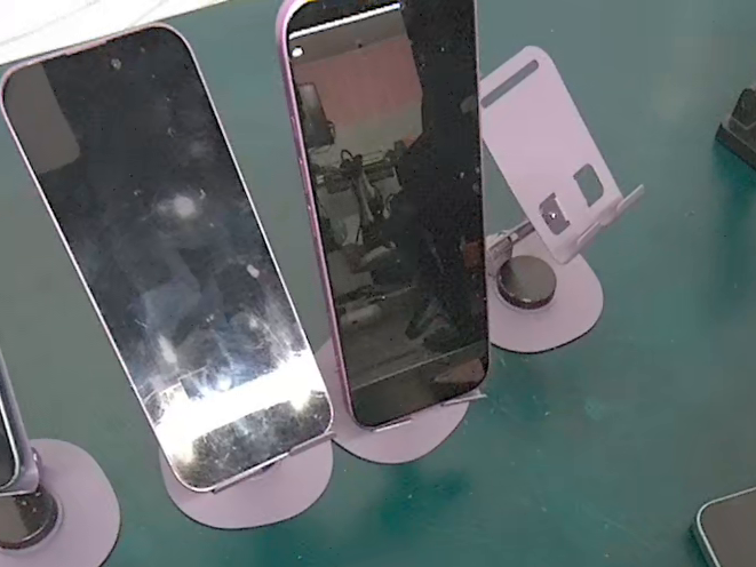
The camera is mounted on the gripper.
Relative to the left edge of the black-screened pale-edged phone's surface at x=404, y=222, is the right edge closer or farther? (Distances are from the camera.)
farther
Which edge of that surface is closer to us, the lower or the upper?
upper
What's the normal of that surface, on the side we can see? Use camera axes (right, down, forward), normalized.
(0.37, 0.30, -0.88)
